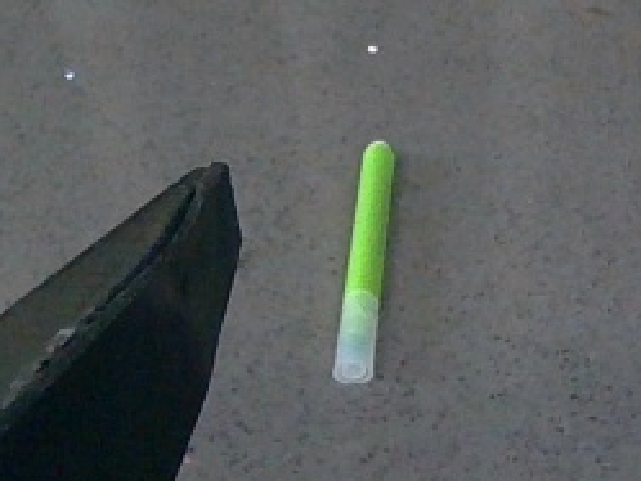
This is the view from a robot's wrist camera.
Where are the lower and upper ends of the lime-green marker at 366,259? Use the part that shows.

352,382 and 379,142

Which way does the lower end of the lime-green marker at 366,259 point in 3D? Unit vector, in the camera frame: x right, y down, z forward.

(-0.10, 0.72, -0.68)

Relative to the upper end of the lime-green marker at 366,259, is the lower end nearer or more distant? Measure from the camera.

Nearer.

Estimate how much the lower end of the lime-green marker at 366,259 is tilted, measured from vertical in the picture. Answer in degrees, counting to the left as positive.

6

